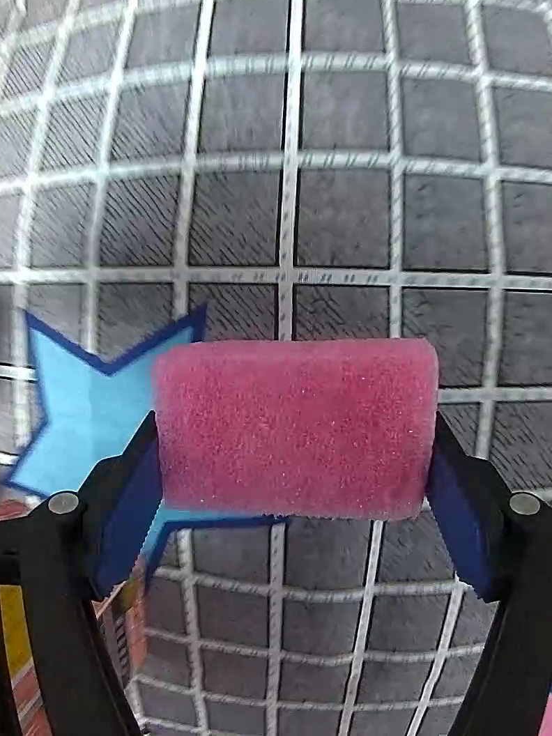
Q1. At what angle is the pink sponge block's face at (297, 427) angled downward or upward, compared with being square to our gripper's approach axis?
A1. upward by 14 degrees

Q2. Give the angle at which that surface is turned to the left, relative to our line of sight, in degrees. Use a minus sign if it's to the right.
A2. 4

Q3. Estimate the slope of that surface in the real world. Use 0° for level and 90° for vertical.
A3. 0 degrees

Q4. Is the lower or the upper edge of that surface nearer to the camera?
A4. the upper edge

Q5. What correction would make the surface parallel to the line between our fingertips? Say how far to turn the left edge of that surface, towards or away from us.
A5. turn it towards us by 5 degrees

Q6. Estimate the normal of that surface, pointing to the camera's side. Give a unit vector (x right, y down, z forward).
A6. x=-0.12, y=0.15, z=-0.98

